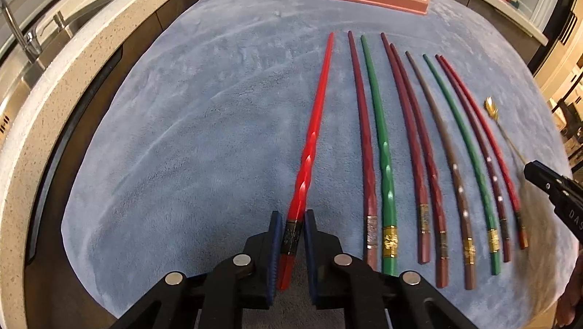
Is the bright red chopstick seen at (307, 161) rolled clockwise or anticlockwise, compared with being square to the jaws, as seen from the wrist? Clockwise
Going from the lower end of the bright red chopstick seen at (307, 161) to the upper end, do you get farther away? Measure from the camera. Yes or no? Yes
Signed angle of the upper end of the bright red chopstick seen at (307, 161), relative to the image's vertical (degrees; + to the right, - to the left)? 12
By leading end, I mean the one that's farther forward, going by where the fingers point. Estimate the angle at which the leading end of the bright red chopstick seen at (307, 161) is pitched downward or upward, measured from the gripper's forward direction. Up by 46 degrees
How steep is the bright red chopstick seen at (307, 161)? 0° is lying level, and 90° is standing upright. 2 degrees
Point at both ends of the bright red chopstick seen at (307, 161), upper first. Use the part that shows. (332, 32) and (279, 289)
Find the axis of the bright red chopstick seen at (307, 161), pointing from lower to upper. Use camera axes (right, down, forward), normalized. [0.21, -0.87, 0.44]
